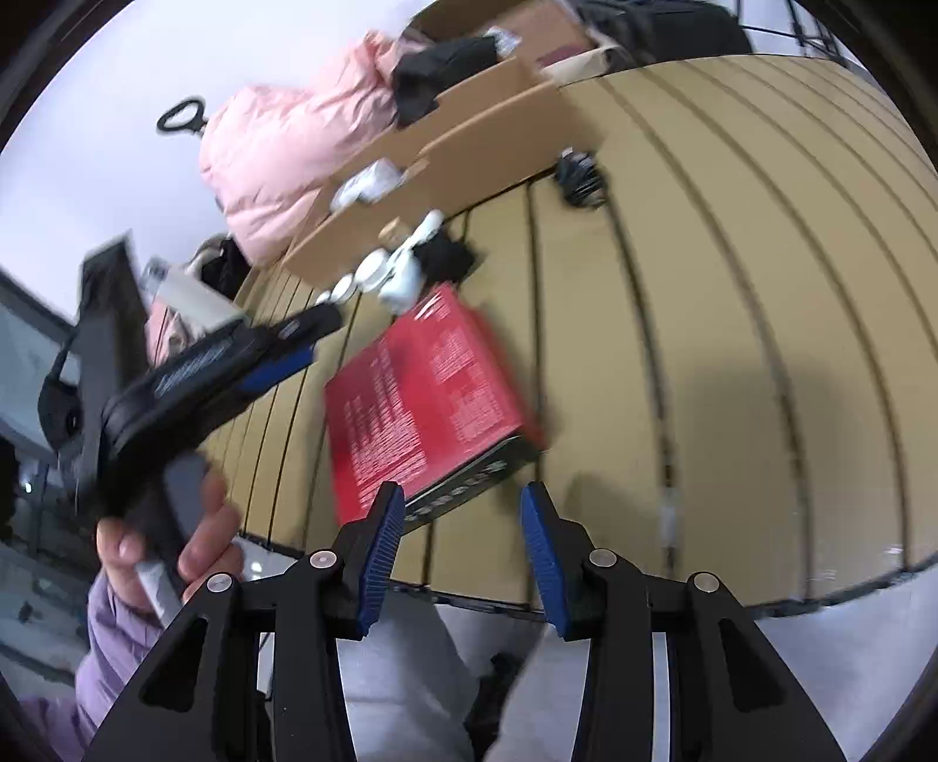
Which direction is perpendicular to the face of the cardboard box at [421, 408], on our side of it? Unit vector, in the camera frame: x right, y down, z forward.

(-0.49, -0.42, -0.76)

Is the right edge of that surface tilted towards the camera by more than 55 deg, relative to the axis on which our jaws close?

No.

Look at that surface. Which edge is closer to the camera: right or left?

Right.

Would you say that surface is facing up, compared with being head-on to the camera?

Yes.

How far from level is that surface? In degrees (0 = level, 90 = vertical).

3 deg.

